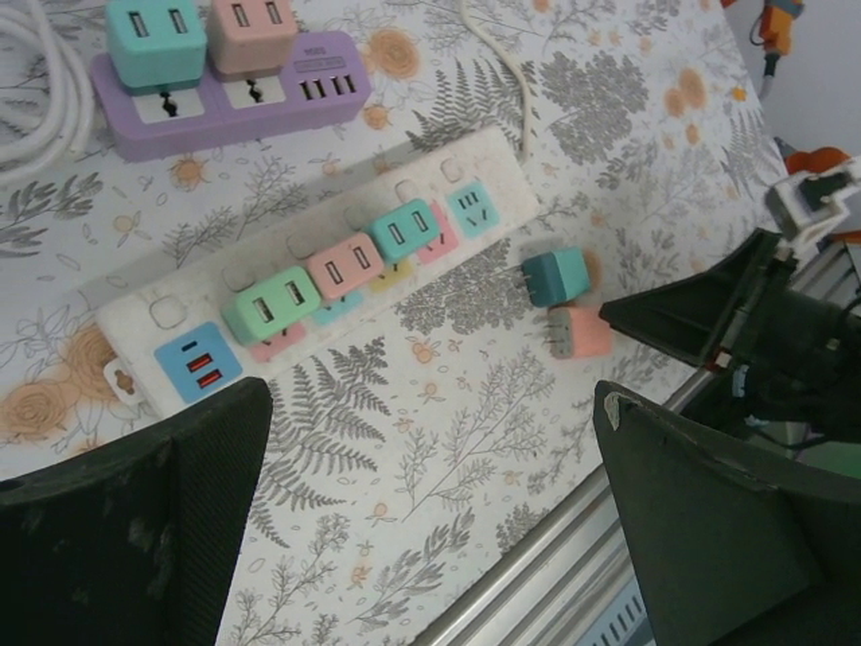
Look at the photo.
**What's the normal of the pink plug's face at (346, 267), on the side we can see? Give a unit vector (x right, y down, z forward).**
[0.47, -0.10, -0.88]

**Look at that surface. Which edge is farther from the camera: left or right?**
the right edge

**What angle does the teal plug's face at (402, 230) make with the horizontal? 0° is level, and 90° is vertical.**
2 degrees

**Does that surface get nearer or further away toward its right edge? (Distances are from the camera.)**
further away

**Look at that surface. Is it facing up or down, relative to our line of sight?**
up

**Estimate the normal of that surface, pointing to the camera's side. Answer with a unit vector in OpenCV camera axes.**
[0.48, -0.15, -0.86]

